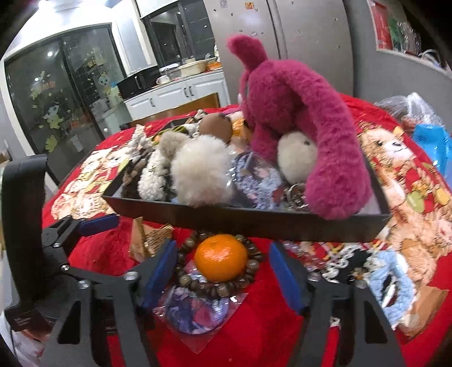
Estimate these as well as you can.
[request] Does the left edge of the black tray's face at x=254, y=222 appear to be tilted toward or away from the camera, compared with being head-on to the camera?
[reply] Away.
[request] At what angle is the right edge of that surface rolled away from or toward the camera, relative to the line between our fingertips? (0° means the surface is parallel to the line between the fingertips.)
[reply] 16° toward.
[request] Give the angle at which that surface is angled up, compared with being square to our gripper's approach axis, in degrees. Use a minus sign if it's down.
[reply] -35
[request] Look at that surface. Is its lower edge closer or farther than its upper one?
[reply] Farther.
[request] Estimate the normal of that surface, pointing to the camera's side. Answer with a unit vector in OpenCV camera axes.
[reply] (-0.26, 0.69, -0.68)
